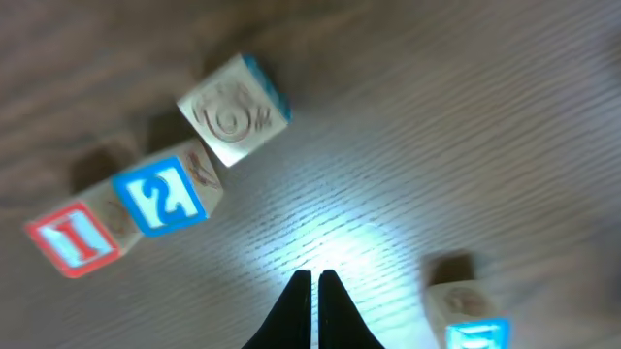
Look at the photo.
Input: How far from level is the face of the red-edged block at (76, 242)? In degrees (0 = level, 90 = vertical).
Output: 1 degree
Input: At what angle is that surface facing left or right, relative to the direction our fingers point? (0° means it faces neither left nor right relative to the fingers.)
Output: right by 1 degree
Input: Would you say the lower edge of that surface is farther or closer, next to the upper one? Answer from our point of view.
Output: farther
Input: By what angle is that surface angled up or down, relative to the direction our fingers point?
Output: up by 5 degrees
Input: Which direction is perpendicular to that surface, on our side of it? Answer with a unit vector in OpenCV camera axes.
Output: x=0.01, y=0.35, z=-0.94
